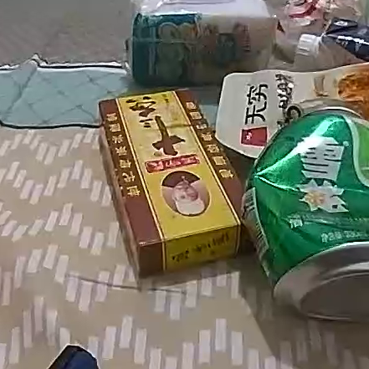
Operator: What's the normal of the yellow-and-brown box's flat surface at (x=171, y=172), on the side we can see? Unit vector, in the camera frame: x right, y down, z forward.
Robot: (0.01, -0.75, -0.66)
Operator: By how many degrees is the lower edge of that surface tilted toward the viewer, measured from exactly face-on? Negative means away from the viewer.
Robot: 50
